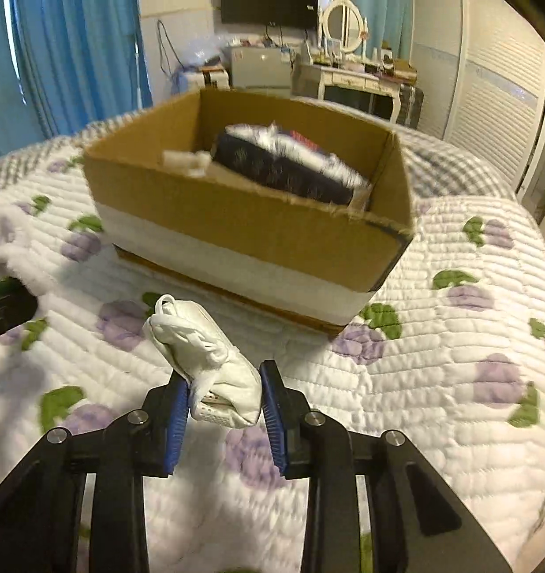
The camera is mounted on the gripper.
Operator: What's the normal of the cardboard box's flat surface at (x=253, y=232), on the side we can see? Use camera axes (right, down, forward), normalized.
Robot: [-0.28, 0.73, -0.63]
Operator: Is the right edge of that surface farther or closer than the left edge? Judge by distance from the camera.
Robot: Closer
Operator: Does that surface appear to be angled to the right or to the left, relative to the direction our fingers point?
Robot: Left
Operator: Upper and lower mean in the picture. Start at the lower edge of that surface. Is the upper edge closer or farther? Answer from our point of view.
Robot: Closer
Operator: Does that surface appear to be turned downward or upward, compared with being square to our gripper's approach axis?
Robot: Down
